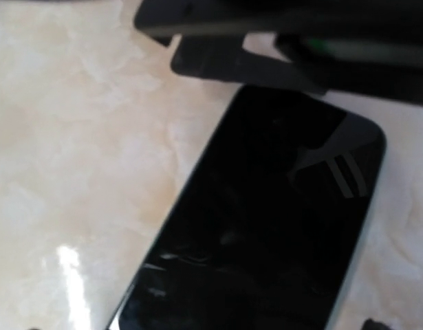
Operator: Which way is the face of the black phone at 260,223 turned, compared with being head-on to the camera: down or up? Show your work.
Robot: Normal (right, down, forward): [0.01, -0.37, -0.93]
Result: up
